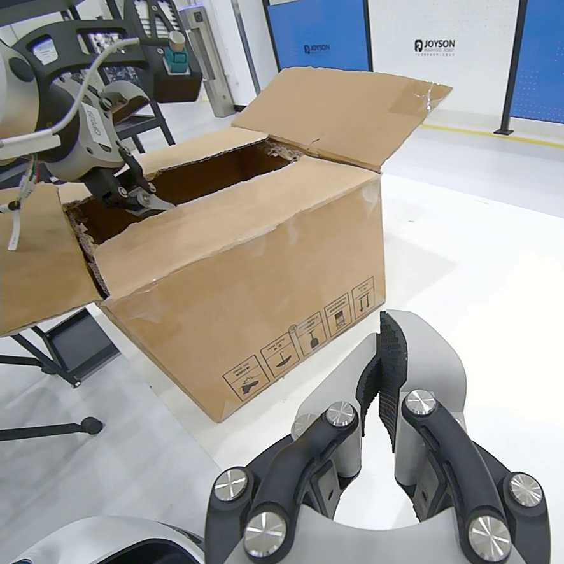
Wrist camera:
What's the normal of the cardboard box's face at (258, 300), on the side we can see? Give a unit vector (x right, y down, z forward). x=0.49, y=0.43, z=-0.76
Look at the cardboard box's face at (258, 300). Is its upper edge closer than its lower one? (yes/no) Yes.
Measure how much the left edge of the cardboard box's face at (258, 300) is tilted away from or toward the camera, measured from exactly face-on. Toward by 30 degrees.
